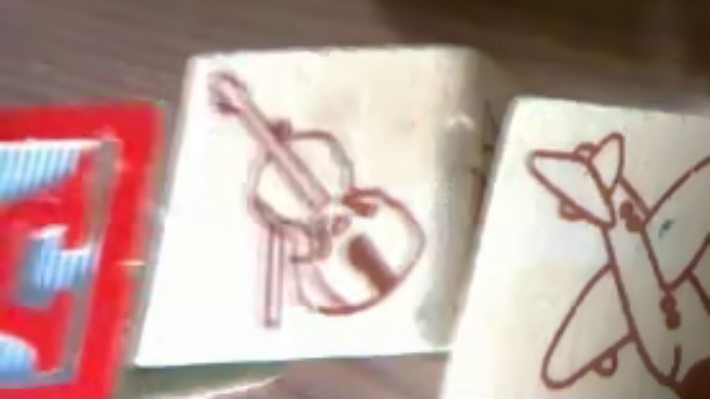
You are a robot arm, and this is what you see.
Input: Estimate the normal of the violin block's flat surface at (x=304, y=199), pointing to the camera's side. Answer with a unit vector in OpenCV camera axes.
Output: [-0.46, -0.05, -0.89]
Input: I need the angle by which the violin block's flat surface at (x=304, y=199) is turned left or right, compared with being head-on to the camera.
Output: left by 30°
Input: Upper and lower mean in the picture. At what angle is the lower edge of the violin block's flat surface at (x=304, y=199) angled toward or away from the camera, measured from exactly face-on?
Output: toward by 4°
